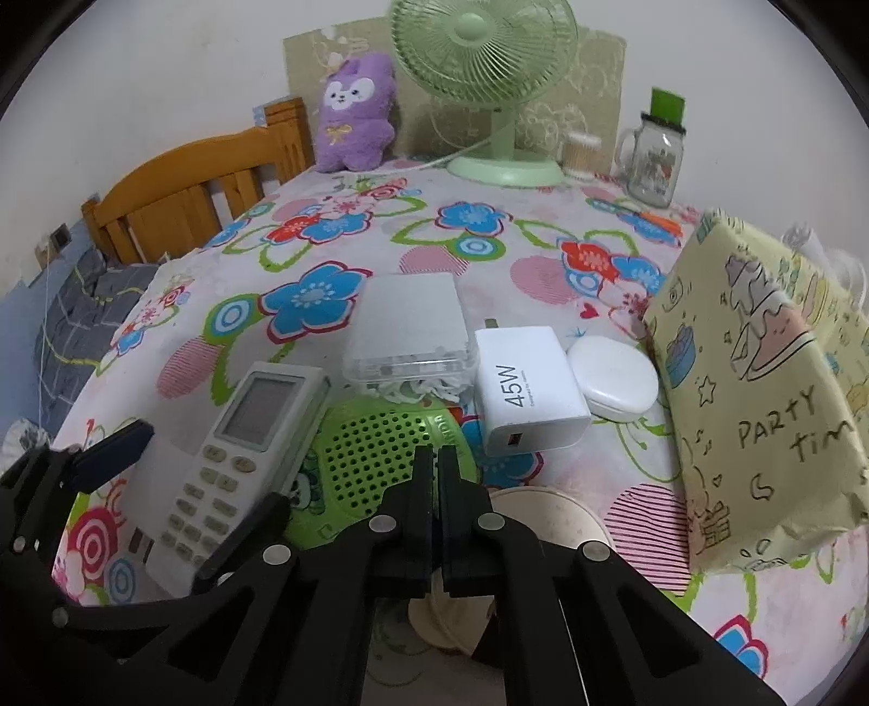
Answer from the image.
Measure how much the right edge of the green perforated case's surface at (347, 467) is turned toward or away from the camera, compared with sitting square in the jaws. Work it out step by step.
Normal (right, down, forward): [-0.03, -0.69, -0.72]
Line between the fingertips: [1.00, 0.00, 0.01]
Result: 2 degrees toward
